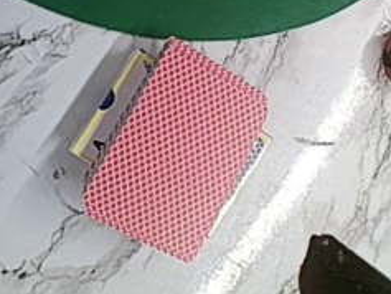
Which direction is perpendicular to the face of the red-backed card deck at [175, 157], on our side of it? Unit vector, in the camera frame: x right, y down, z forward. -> x=0.25, y=0.06, z=-0.97
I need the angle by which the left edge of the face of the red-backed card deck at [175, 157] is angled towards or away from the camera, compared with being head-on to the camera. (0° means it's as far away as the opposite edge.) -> 13° towards
